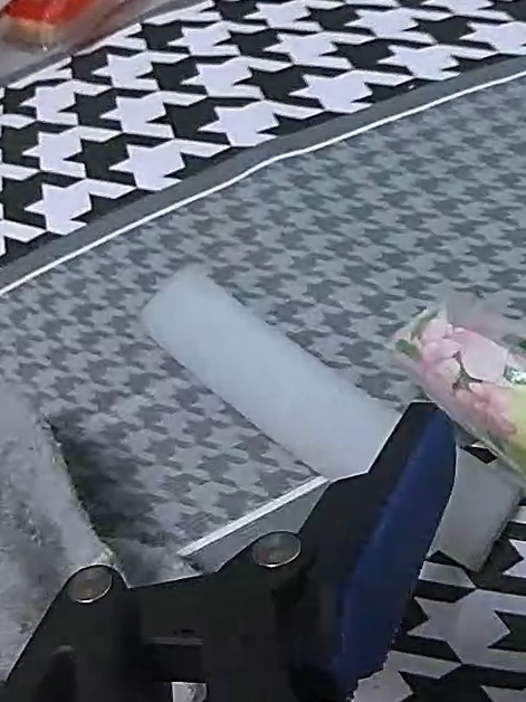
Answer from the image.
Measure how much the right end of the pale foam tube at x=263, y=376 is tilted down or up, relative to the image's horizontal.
down by 39°
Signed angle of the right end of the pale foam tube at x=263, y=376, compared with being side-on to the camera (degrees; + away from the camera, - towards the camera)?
-31
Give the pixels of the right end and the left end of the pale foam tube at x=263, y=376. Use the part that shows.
x=373, y=460 and x=159, y=285
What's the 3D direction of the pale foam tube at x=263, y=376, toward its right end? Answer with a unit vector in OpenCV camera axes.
(0.68, 0.52, -0.52)
